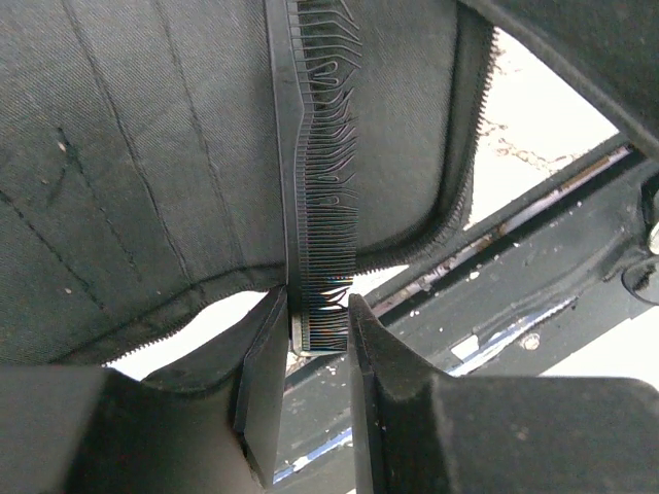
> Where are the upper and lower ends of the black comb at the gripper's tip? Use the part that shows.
(x=316, y=0) and (x=320, y=355)
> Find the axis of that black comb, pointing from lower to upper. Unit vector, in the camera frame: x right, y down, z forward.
(0.00, -0.92, -0.39)
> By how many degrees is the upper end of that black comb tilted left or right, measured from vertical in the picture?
left by 1 degree
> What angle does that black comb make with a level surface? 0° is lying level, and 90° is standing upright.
9 degrees
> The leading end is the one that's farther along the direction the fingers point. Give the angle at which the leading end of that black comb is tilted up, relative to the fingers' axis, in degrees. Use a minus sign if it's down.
64
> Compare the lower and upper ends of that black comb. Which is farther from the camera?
the lower end
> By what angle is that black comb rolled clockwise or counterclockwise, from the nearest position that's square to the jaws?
0 degrees
